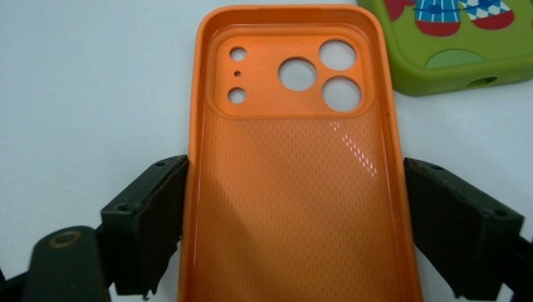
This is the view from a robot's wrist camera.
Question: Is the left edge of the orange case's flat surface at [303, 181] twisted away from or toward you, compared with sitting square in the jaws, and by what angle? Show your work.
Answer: Normal (right, down, forward): x=0.00, y=-0.27, z=-0.96
Line between the fingertips: x=1.00, y=0.01, z=0.01
Result: 0 degrees

